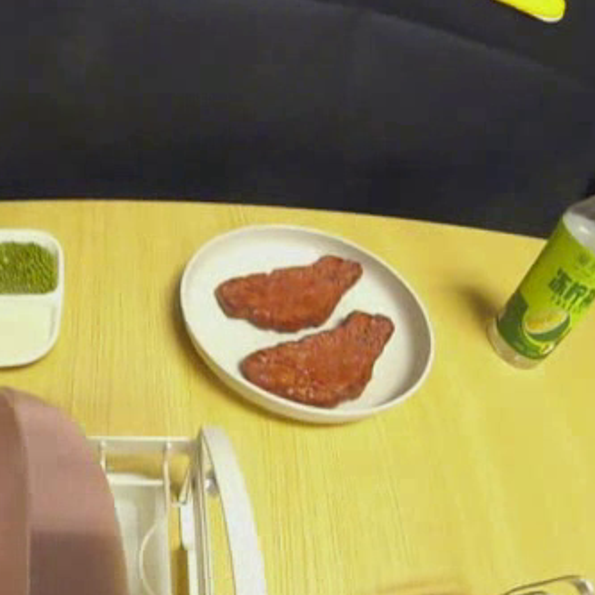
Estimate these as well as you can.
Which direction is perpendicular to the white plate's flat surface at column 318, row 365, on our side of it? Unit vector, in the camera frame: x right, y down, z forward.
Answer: x=0.23, y=-0.67, z=-0.70
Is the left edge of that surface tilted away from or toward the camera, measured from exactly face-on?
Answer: Toward.
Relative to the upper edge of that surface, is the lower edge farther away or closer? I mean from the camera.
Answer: Closer.
